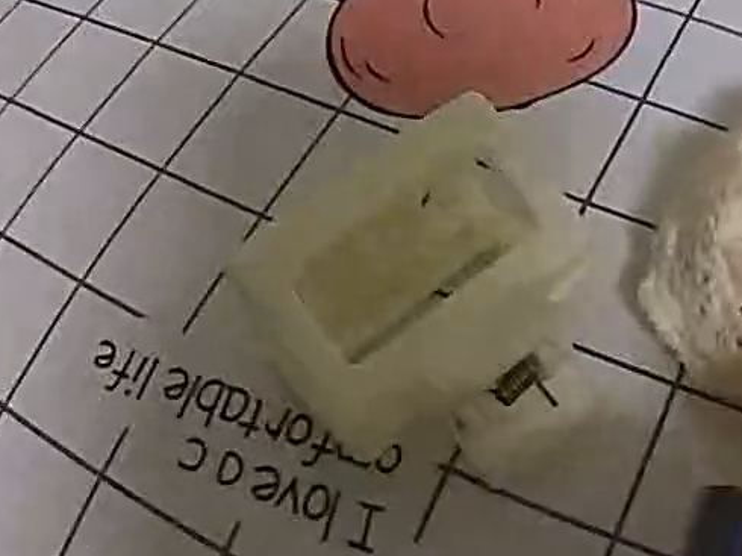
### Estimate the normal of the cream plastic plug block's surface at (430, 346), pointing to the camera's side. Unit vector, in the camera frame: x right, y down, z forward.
(-0.07, -0.39, -0.92)

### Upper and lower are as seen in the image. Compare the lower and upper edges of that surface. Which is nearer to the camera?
the lower edge

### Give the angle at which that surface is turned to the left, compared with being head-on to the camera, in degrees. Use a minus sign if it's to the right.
1

